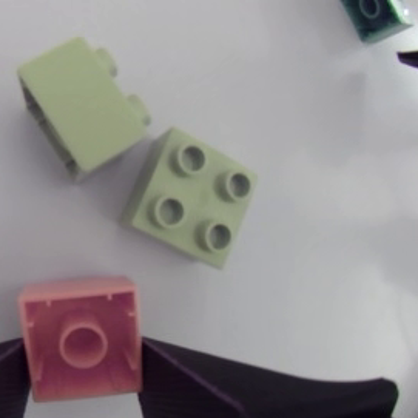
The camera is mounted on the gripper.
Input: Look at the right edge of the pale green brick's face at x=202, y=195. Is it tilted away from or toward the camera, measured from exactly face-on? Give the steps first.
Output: Normal (right, down, forward): [0.42, -0.03, -0.91]
Result: Away
